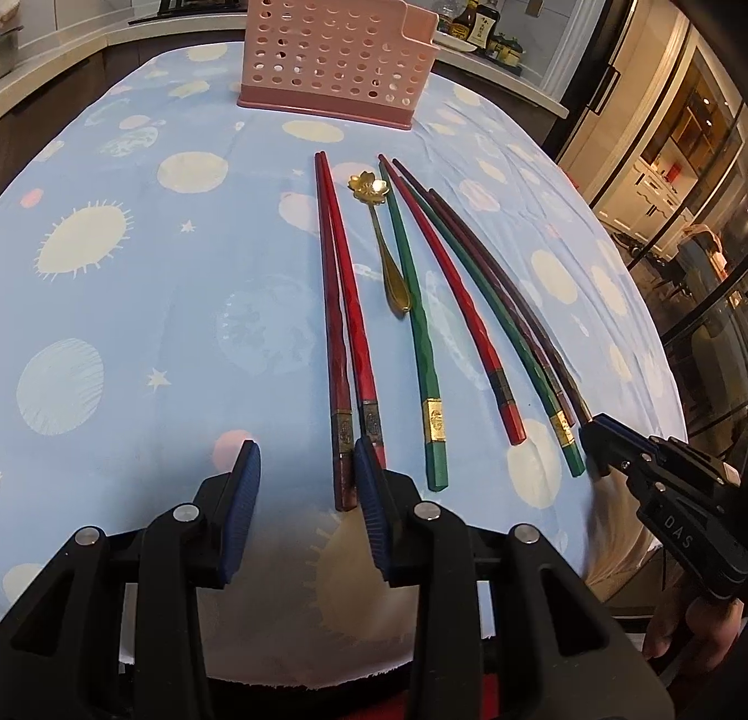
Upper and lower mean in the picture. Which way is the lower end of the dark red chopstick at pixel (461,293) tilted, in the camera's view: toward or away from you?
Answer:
toward
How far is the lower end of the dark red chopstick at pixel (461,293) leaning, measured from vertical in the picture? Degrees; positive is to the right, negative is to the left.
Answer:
26
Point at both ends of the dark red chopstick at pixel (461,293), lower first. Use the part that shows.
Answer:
(519,443) and (380,155)
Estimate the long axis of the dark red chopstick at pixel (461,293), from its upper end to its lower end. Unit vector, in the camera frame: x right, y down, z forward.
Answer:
[0.26, 0.88, -0.39]
